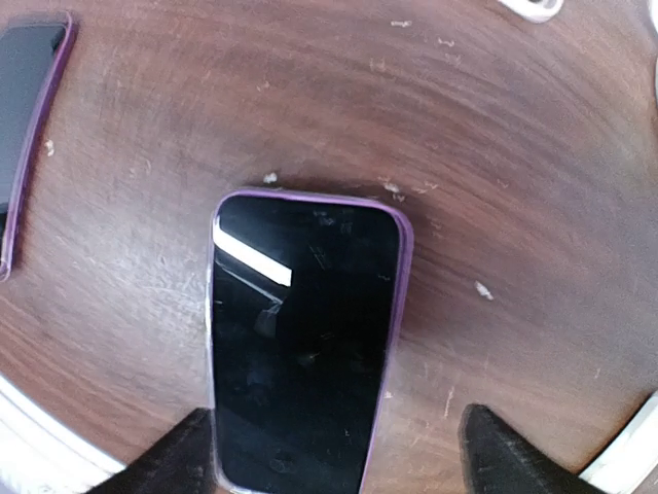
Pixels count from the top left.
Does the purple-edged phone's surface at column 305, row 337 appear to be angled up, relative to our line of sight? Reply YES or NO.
NO
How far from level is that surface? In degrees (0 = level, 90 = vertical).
2°
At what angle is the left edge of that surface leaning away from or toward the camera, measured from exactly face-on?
4° away
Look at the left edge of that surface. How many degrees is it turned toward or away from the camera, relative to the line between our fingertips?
2° toward
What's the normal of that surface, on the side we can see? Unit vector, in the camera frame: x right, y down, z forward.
x=0.00, y=0.15, z=-0.99
